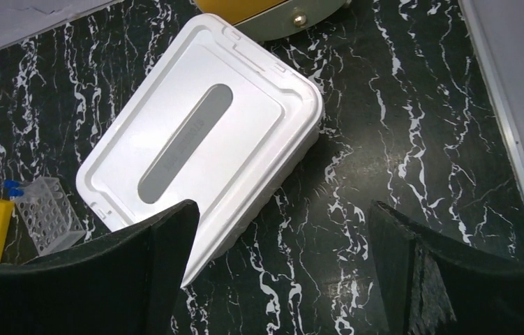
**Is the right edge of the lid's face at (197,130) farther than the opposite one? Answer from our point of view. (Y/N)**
N

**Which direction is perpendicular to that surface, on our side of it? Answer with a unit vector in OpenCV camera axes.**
(-0.34, -0.13, -0.93)

